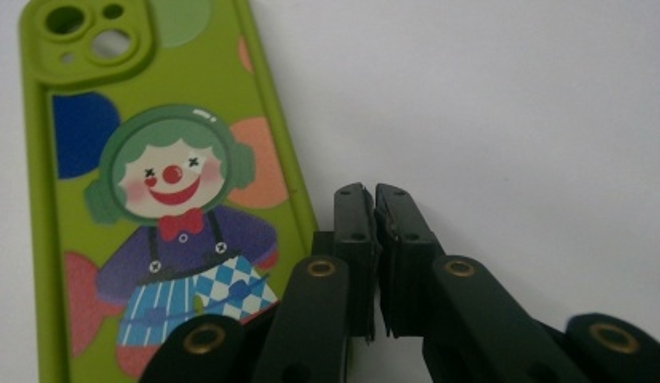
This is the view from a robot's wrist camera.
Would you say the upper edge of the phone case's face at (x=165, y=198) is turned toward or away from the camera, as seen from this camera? away from the camera
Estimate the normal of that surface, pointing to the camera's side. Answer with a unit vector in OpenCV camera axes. [0.04, -0.25, -0.97]
